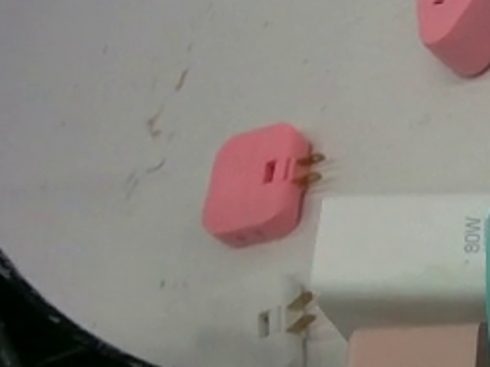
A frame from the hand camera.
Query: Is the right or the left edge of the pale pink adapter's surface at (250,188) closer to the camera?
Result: right
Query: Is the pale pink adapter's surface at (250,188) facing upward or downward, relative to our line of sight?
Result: up
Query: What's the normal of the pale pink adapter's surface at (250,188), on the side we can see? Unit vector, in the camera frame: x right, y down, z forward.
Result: x=-0.64, y=-0.48, z=-0.60
